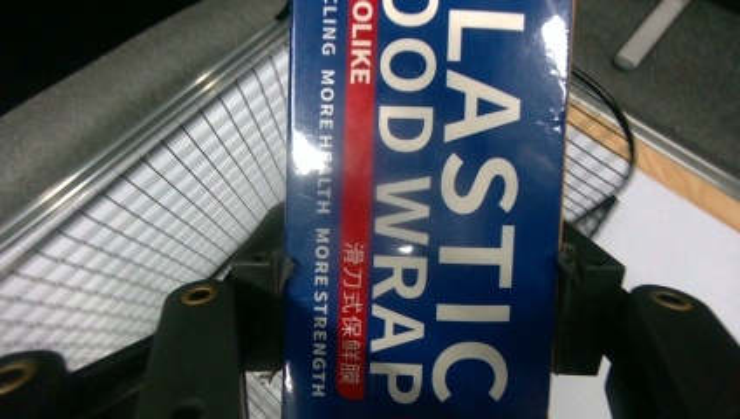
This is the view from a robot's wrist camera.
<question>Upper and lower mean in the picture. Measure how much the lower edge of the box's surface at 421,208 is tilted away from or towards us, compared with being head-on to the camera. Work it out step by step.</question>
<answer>Normal (right, down, forward): (0.01, 0.11, -0.99)
Result: 6 deg away from us</answer>
